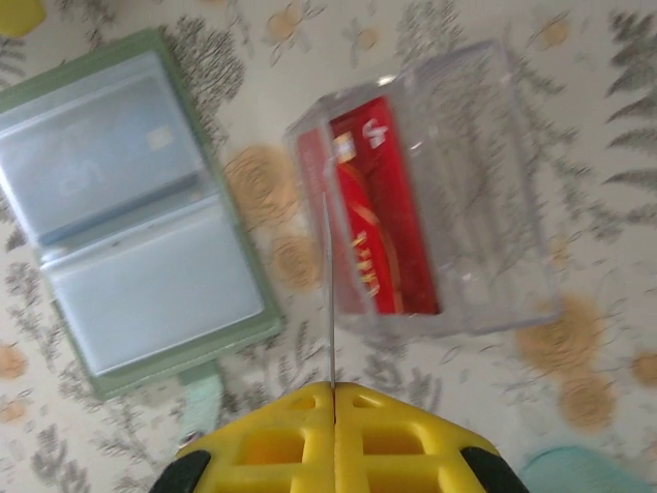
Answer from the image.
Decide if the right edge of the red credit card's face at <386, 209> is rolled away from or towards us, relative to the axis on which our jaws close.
towards
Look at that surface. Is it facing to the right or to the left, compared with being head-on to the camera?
left
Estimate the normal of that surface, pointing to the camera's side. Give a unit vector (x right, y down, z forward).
(-0.70, 0.25, -0.67)
